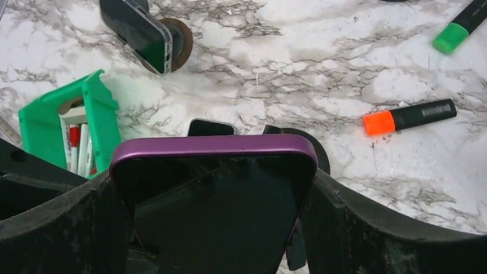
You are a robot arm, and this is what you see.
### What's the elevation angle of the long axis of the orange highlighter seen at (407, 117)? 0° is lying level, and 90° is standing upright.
2°.

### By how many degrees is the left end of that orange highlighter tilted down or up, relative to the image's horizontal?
13° down.

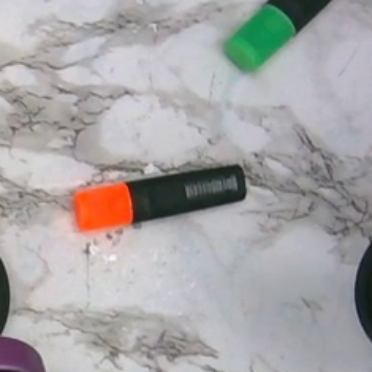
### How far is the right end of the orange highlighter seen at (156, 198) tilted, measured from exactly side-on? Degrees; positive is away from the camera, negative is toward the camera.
22

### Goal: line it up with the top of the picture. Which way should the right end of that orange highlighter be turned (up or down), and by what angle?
Turn it 11° down.

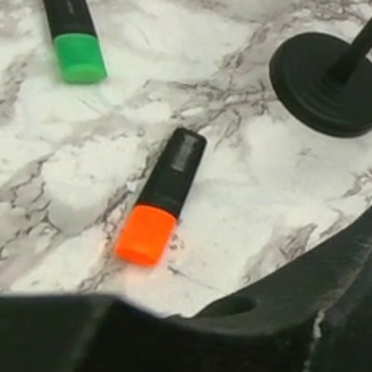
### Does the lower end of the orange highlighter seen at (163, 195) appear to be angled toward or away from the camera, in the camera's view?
Toward.

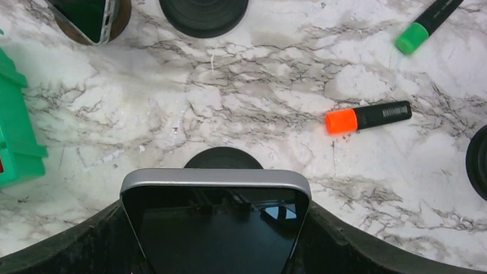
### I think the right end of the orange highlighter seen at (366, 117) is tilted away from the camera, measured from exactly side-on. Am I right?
Yep.

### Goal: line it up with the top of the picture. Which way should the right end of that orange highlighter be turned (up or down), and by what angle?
Turn it 11° down.

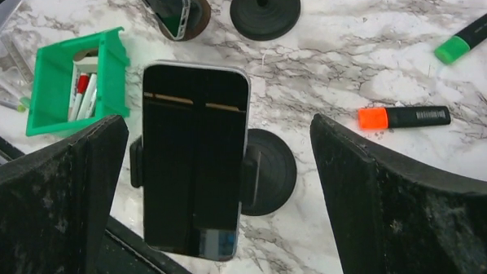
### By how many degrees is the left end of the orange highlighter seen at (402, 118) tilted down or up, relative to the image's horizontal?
5° down.

